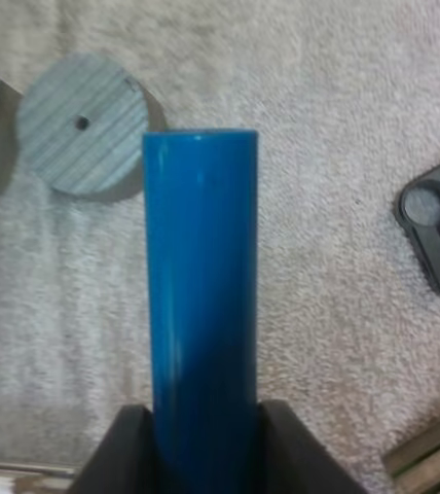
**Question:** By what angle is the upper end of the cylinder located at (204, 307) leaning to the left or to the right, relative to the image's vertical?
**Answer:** 2 degrees right

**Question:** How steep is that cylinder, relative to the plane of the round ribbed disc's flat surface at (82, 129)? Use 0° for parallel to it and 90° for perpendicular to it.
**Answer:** 9 degrees

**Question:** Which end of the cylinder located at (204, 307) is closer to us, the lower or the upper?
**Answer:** upper

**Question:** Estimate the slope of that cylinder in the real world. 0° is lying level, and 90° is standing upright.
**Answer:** 11 degrees

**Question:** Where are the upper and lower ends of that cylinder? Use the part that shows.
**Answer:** (209, 130) and (199, 493)

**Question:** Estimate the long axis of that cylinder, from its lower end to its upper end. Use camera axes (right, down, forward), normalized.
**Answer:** x=0.03, y=-0.99, z=-0.17

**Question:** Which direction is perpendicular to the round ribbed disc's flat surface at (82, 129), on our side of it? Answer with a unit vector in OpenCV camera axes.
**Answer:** x=-0.16, y=0.01, z=-0.99

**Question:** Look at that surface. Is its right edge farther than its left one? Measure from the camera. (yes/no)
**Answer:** no

